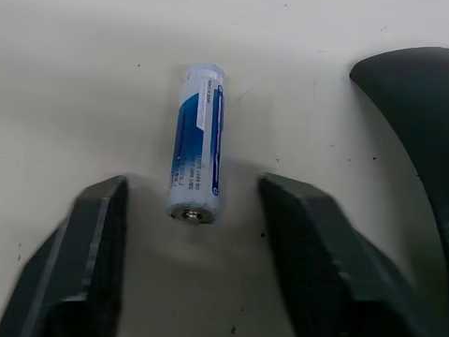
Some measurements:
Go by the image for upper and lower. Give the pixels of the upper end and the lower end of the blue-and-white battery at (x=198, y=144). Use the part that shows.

(x=204, y=63) and (x=191, y=223)

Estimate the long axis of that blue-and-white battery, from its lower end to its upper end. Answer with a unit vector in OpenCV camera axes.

[0.02, -0.83, 0.56]

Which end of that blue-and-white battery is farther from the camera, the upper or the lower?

upper

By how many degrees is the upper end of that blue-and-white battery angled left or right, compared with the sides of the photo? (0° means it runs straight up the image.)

4 degrees right

